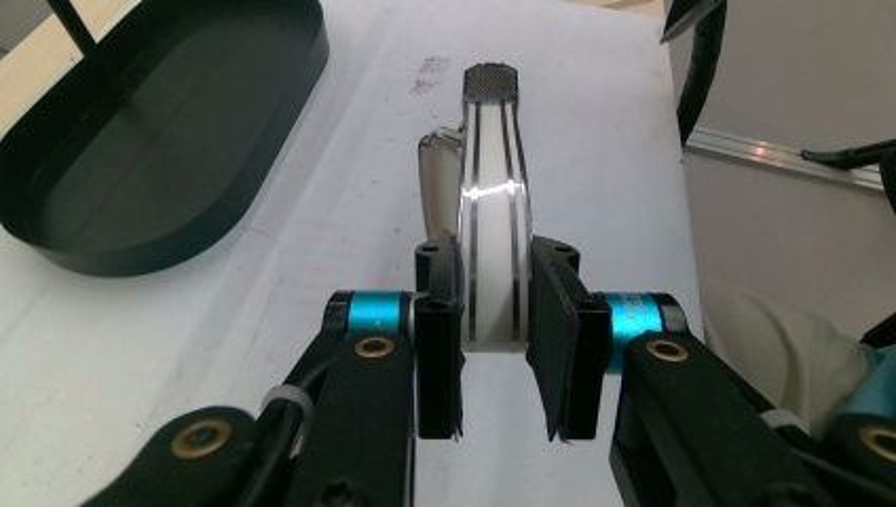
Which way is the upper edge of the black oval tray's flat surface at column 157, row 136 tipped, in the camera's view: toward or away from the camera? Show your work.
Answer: Normal (right, down, forward): [0.06, -0.50, -0.86]
Result: Away
